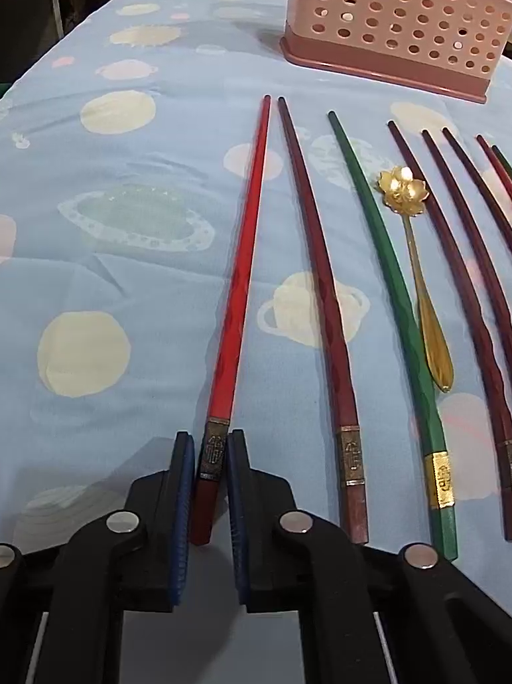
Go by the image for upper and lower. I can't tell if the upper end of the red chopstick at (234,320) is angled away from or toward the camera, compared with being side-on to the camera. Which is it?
away

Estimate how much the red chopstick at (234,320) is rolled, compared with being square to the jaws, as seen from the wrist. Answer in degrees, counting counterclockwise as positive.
-13

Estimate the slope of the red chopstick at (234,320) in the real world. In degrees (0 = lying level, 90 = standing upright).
1 degree

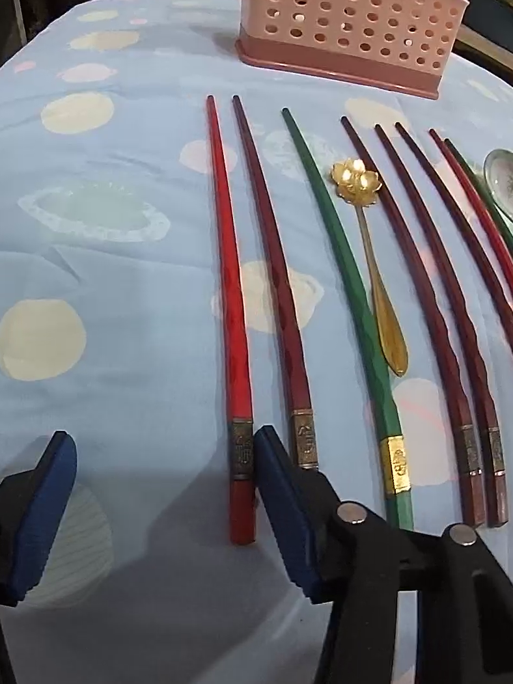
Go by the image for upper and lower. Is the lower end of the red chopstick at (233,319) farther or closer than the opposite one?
closer

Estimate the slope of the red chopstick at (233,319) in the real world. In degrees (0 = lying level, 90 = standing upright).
0 degrees

